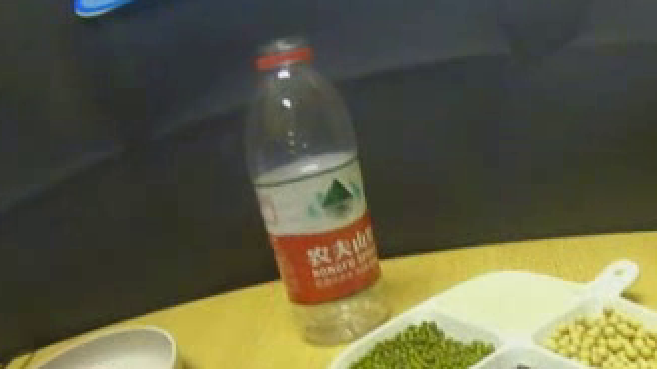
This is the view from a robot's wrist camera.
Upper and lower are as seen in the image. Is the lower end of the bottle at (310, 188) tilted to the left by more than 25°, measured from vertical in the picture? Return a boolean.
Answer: False
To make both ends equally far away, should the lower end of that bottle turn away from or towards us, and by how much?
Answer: Turn it 5° towards us
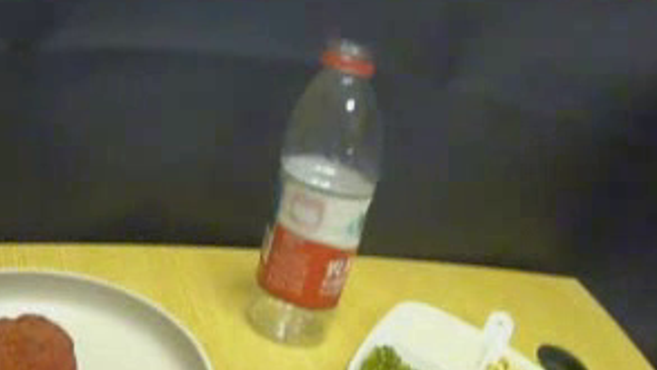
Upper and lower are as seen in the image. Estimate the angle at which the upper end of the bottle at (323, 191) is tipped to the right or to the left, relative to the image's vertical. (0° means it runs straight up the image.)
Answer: 12° to the right
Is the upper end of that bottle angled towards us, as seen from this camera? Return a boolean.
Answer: True
